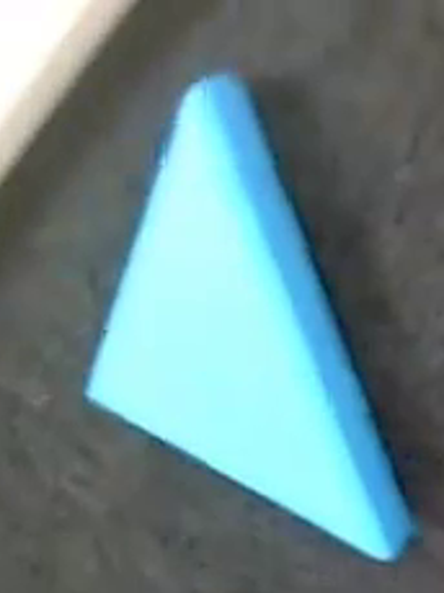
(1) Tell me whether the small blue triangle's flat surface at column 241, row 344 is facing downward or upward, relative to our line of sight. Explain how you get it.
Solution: Normal (right, down, forward): x=-0.47, y=0.32, z=-0.82
Result: Down.
